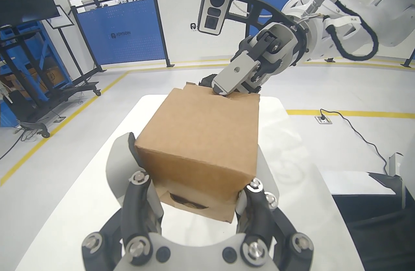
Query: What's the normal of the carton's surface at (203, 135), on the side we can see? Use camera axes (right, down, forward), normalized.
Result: x=0.10, y=-0.72, z=-0.69
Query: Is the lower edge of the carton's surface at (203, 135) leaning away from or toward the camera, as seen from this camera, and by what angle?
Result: 46 degrees toward
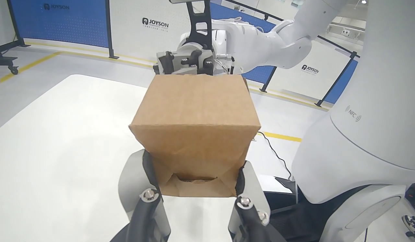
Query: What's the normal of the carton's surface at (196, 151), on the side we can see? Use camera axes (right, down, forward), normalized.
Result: x=0.00, y=0.59, z=-0.81
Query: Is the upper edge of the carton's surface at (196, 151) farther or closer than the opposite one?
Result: closer
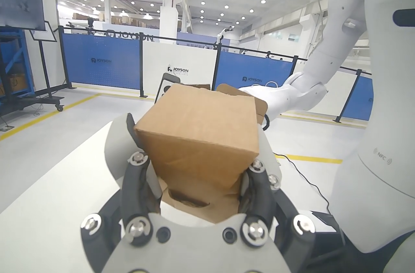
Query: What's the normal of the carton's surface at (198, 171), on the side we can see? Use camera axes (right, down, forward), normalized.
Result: x=-0.17, y=0.61, z=-0.77
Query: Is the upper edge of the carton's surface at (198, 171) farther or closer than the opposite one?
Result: closer
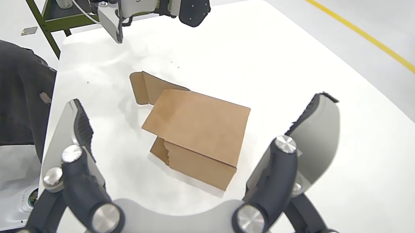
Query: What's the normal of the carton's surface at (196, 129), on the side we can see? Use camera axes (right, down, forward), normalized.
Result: x=0.05, y=-0.51, z=-0.86
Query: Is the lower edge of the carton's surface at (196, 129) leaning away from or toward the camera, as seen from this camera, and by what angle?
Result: 27 degrees toward
